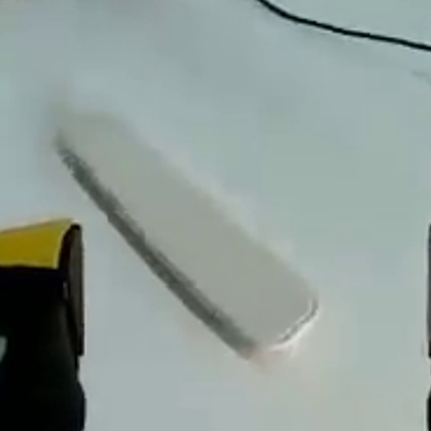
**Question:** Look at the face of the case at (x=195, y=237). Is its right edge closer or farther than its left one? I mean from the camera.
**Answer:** Farther

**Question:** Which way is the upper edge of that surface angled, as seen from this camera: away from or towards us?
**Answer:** Away

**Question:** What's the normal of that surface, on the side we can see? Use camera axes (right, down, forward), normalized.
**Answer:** x=0.16, y=-0.61, z=-0.78

